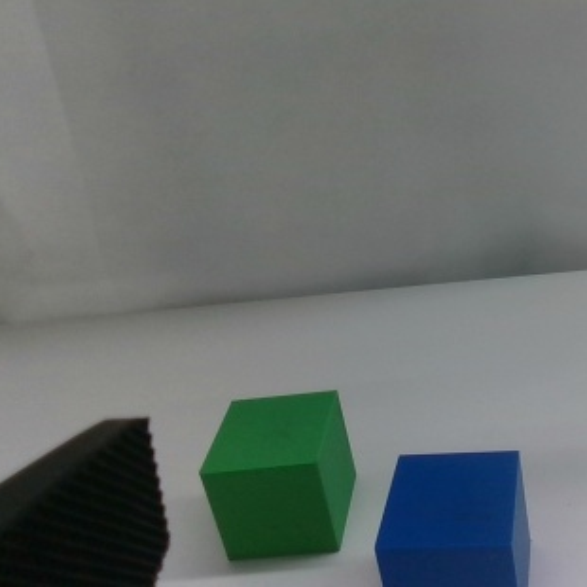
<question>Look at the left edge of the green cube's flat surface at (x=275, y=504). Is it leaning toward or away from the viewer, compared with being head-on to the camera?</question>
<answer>away from the viewer</answer>
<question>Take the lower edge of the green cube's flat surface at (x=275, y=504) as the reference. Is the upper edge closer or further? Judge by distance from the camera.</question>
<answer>closer</answer>
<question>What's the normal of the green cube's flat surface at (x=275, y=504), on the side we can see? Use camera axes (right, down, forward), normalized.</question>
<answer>(-0.16, 0.50, -0.85)</answer>
